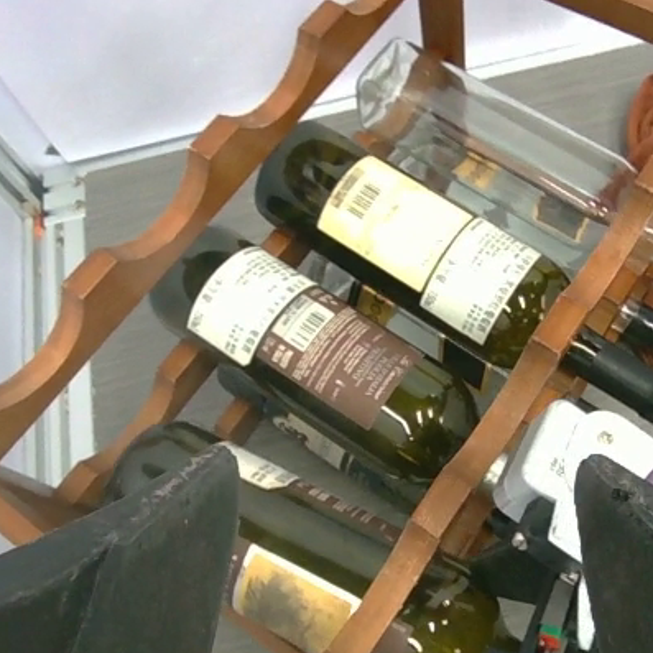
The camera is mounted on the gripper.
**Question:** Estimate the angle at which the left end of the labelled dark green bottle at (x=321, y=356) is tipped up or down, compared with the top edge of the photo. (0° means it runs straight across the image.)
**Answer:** 36 degrees up

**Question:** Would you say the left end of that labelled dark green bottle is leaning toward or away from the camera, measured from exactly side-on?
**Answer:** away from the camera

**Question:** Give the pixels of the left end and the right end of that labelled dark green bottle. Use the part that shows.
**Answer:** (x=179, y=253) and (x=455, y=452)

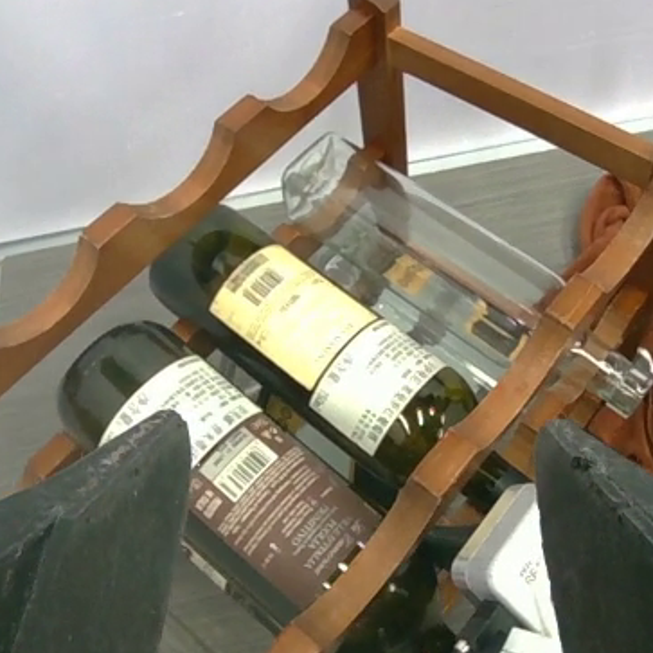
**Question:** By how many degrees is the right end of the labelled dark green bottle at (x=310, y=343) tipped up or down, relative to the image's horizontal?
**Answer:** 38 degrees down

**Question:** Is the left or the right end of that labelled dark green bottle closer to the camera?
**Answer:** the right end

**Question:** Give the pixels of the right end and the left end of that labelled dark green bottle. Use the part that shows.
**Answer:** (x=443, y=447) and (x=175, y=235)

